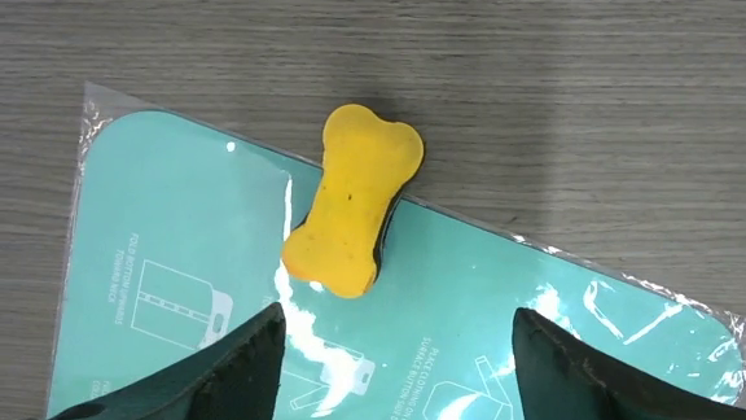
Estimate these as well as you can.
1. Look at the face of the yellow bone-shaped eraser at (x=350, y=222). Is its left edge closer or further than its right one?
Further
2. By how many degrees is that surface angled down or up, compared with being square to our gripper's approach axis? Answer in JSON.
{"direction": "up", "degrees": 36}
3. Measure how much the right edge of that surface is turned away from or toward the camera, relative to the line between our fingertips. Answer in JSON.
{"direction": "toward", "degrees": 5}
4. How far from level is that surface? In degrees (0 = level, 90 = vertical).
3 degrees
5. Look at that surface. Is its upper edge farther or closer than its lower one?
Closer
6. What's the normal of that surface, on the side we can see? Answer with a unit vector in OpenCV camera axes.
(-0.15, 0.16, -0.98)
